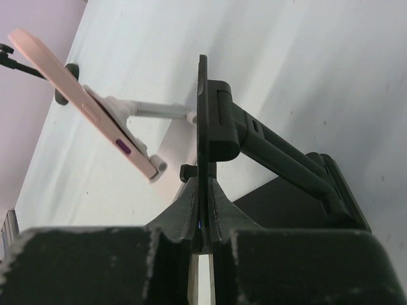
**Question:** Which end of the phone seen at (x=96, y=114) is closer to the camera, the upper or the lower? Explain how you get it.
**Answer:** Ends: upper (x=13, y=31); lower (x=158, y=177)
Axis, lower to upper (right, down, forward): (-0.38, -0.58, -0.72)
Result: the upper end

